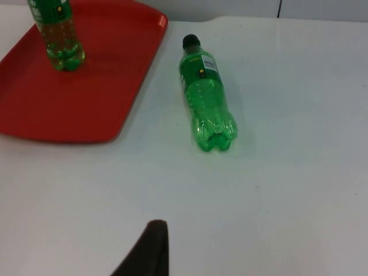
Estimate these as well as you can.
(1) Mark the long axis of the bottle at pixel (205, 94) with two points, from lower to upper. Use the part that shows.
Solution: (220, 151) and (190, 34)
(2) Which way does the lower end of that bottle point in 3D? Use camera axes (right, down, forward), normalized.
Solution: x=0.16, y=0.81, z=-0.56
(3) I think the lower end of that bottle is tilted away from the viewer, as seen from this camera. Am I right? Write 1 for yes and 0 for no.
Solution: 0
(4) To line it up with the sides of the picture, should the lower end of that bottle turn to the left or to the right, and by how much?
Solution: turn it 14° left
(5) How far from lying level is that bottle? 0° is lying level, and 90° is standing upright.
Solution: 7°
